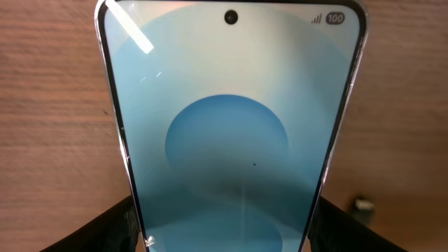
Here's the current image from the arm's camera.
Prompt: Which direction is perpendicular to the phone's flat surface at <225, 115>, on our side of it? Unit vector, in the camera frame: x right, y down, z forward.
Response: (0.00, 0.40, -0.92)

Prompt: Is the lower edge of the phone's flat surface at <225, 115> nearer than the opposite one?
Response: no

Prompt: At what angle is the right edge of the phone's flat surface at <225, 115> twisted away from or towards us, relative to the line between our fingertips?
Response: 0°

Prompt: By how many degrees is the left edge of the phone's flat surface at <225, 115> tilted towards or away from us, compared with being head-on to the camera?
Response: 1° towards us

